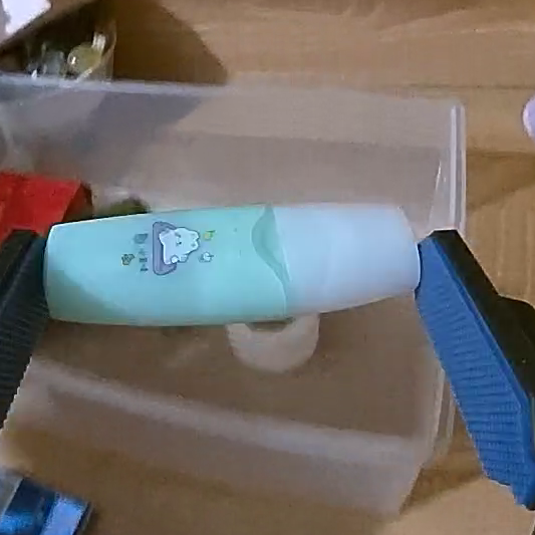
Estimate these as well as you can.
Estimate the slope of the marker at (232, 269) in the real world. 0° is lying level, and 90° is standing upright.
7 degrees.
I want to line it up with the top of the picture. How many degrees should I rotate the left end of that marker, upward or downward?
Turn it 6 degrees upward.
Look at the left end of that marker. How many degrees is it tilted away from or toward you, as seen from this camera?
4 degrees toward me.
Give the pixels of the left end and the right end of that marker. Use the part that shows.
(44, 282) and (419, 244)
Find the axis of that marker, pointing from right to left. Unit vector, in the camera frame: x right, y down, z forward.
(-0.99, 0.11, -0.11)
